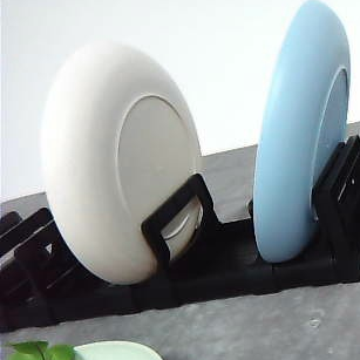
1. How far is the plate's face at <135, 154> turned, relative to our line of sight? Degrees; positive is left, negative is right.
-57
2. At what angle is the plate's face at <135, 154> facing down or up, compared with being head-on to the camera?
down by 2 degrees
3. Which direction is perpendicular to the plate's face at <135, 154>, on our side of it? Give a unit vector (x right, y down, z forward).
x=0.87, y=0.04, z=-0.49
